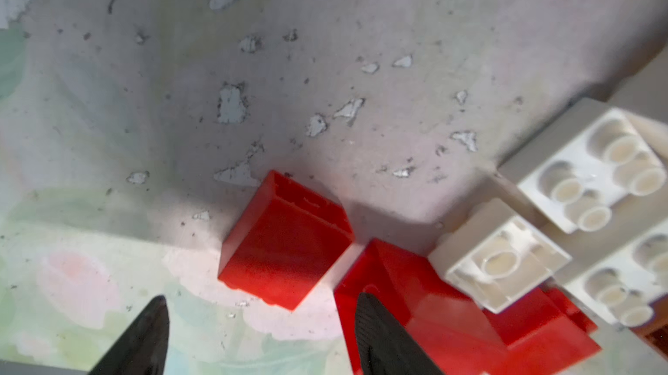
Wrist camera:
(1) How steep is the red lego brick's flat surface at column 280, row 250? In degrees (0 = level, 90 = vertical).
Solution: 1 deg
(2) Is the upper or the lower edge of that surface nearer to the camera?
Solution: Upper
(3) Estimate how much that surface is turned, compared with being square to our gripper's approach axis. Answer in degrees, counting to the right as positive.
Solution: -2
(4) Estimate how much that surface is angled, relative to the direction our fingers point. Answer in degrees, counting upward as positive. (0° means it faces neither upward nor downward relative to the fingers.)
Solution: 2
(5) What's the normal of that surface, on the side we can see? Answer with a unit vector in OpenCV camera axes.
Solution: x=0.20, y=0.54, z=-0.82
